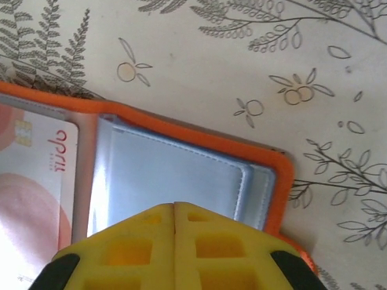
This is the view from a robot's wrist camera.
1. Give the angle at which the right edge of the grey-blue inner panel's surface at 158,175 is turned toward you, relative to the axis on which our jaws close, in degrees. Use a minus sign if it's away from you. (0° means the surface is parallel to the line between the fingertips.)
23
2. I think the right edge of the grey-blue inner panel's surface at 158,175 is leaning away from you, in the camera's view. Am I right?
no
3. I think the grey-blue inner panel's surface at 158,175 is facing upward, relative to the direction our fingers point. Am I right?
yes
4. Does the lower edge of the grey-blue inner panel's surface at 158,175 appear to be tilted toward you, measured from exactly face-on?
no
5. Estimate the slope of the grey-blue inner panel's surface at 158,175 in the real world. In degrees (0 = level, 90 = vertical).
2 degrees
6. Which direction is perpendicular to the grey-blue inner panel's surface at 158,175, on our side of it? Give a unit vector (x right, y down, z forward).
(-0.32, 0.30, -0.90)
